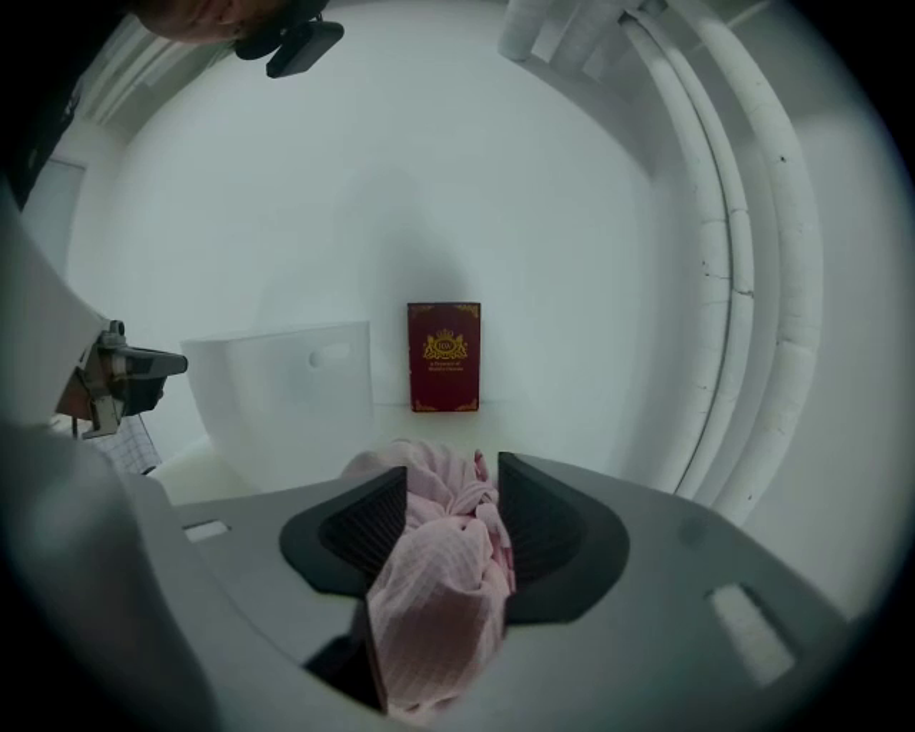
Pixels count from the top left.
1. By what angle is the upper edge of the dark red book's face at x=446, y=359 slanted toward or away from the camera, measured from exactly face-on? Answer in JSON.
{"direction": "toward", "degrees": 13}
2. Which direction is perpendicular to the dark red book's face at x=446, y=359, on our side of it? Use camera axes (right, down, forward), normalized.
x=0.04, y=0.25, z=-0.97
